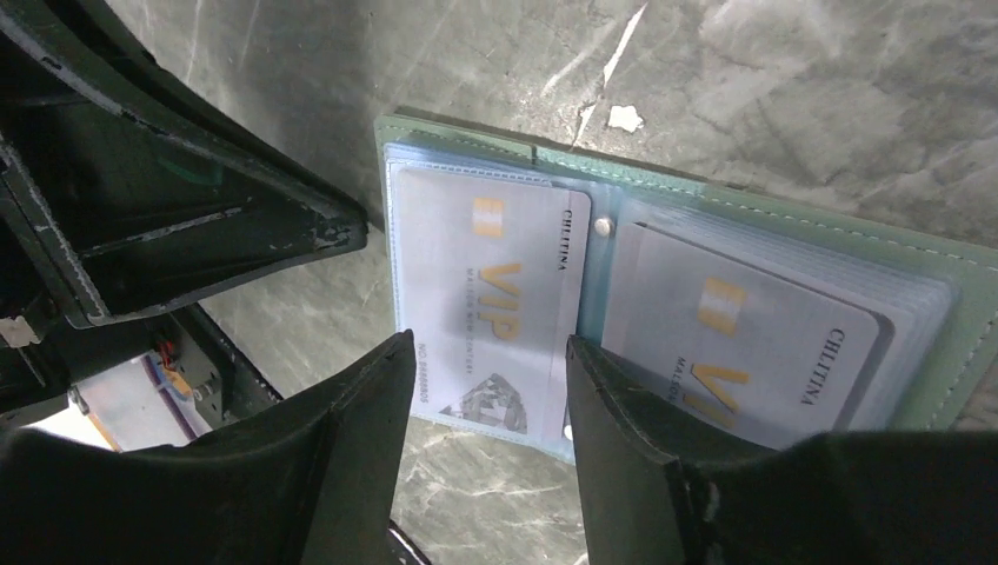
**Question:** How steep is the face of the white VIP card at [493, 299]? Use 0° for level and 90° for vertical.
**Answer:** 13 degrees

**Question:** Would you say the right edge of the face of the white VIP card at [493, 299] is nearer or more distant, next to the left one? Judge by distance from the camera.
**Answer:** nearer

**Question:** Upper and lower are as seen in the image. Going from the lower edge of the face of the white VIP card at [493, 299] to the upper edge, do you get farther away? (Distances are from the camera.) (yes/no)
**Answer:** no

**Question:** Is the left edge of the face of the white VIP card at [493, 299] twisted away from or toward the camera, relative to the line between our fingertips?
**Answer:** away from the camera

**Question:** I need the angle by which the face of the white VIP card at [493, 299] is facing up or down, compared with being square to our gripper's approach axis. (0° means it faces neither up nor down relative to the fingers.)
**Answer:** up by 22 degrees

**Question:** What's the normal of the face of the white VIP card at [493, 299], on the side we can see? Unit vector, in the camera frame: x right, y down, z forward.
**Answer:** x=-0.39, y=0.43, z=-0.81

